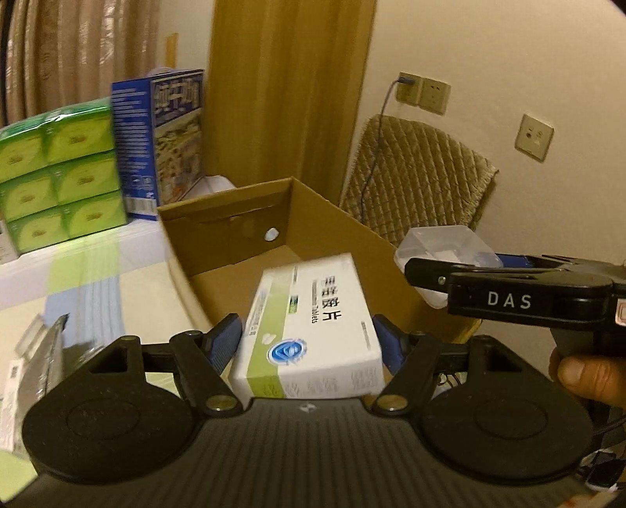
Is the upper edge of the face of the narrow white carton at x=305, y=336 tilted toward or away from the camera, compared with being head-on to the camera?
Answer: away from the camera
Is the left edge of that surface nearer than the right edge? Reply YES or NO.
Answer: NO
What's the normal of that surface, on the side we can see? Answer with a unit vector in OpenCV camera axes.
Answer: x=-0.24, y=-0.88, z=-0.42
